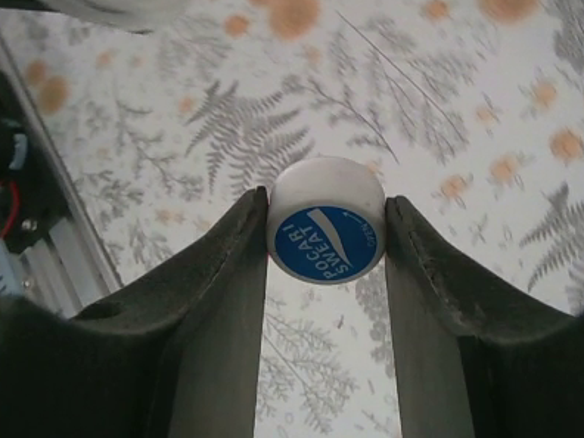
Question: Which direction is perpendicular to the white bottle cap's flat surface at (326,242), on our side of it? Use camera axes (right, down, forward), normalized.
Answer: [-0.07, 0.67, -0.74]

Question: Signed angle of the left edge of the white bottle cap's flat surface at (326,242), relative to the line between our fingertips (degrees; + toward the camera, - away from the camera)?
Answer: -1

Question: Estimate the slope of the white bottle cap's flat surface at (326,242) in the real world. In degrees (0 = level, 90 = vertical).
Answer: 53 degrees.

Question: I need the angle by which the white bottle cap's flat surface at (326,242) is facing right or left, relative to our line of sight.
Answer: 2 degrees left.

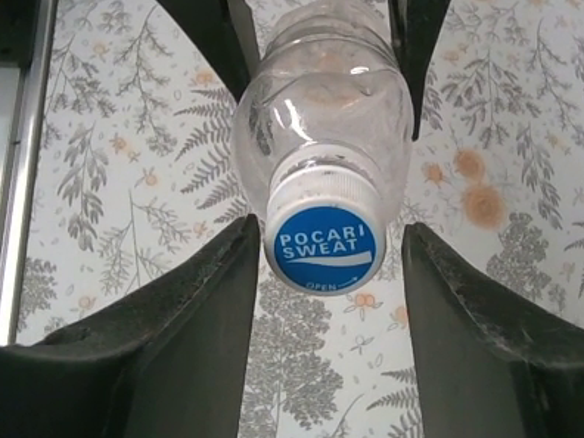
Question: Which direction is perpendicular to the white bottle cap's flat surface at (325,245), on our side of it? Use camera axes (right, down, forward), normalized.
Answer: [-0.04, 0.46, -0.89]

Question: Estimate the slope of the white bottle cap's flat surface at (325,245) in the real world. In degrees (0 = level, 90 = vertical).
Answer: 47 degrees.

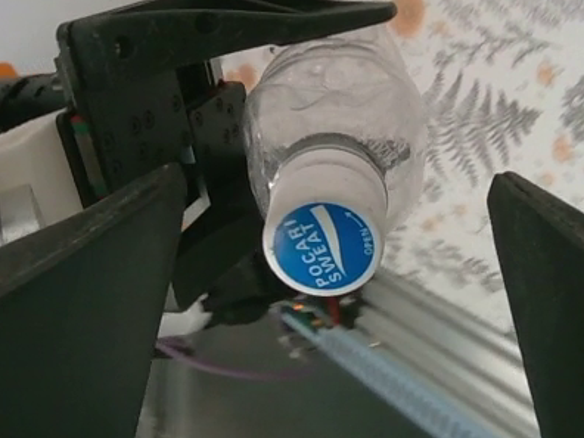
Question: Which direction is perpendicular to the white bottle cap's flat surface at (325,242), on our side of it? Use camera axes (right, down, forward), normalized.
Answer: [-0.15, 0.50, -0.85]

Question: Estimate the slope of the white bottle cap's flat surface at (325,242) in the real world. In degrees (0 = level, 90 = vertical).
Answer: 45 degrees.

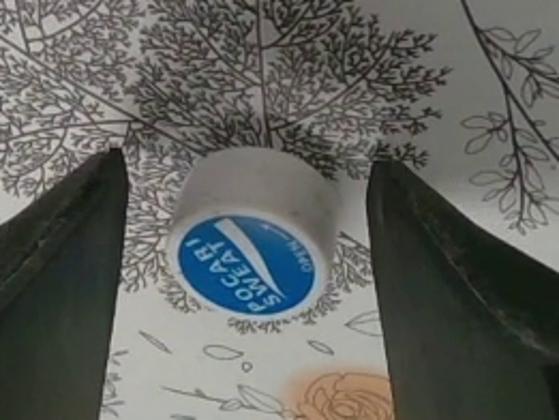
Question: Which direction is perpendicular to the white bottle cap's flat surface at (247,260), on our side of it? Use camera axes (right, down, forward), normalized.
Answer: [-0.16, 0.66, -0.74]

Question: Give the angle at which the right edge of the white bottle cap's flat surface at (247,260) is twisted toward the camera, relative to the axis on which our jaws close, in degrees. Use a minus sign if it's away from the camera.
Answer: 10

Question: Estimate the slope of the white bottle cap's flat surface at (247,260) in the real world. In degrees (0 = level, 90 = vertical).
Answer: 1 degree.

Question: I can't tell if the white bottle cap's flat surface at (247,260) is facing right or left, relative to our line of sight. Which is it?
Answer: Left.

